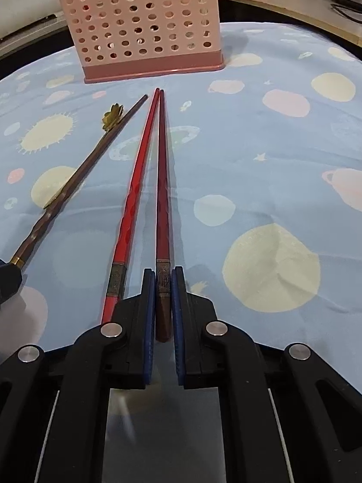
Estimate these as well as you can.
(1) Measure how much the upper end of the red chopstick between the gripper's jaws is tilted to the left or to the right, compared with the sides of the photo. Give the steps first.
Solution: Ends: upper column 162, row 90; lower column 164, row 341
Result: 0 degrees.
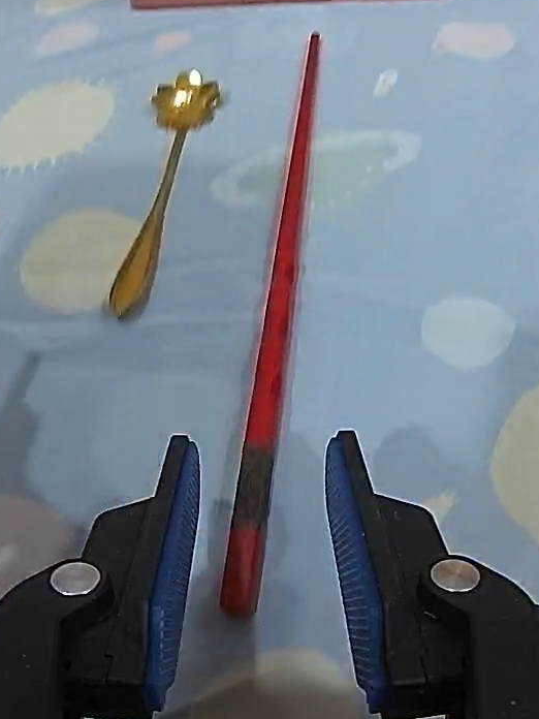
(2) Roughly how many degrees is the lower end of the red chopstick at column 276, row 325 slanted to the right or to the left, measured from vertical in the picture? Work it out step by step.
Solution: Ends: lower column 236, row 617; upper column 314, row 33
Result: 8 degrees left.
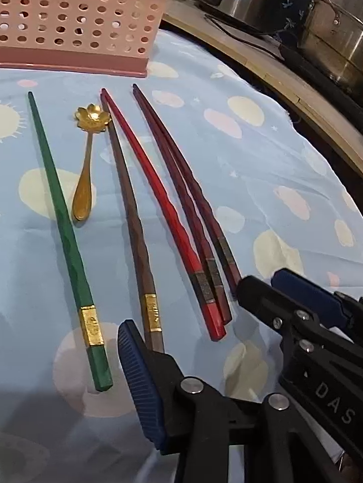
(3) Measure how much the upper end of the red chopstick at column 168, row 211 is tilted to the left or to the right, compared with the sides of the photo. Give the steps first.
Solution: Ends: upper column 102, row 89; lower column 220, row 339
Result: 25 degrees left.
